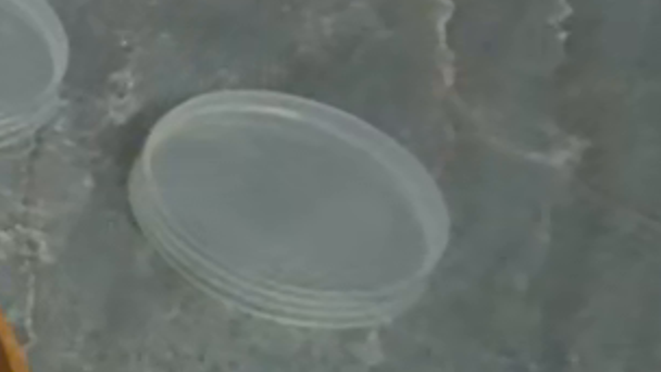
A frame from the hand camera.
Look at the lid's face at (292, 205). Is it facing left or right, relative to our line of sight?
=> Right.
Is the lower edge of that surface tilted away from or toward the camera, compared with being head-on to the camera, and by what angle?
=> 38° toward the camera.
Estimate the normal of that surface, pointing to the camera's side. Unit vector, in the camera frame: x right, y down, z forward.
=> [0.29, -0.60, -0.75]
